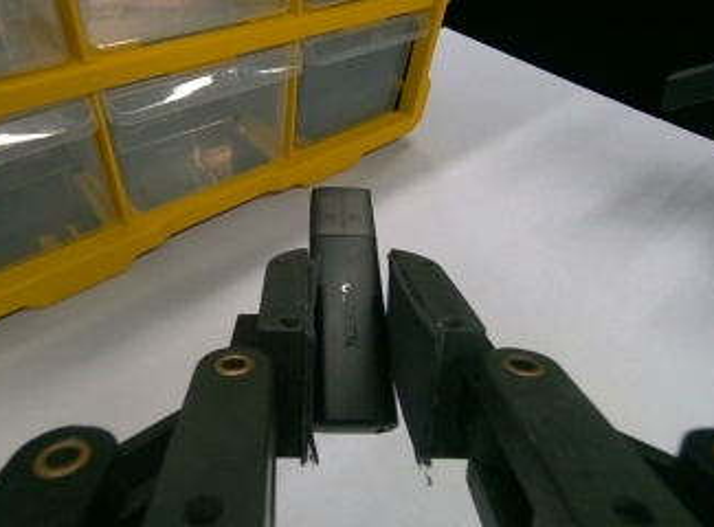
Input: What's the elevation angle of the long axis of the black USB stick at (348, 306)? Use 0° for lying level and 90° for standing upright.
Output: 6°.
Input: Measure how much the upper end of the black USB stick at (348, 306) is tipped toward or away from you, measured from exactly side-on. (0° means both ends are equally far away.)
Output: 35° away.
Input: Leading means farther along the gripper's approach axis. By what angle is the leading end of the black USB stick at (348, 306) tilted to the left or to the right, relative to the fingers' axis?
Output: 1° right.
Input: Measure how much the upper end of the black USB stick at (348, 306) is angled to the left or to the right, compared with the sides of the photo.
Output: 3° left.
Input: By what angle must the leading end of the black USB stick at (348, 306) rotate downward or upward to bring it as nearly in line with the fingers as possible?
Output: Turn it 34° down.
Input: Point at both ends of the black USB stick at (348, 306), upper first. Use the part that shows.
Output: (342, 185) and (355, 432)
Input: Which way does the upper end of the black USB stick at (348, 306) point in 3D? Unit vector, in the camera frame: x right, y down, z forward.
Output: x=-0.06, y=-0.79, z=0.61
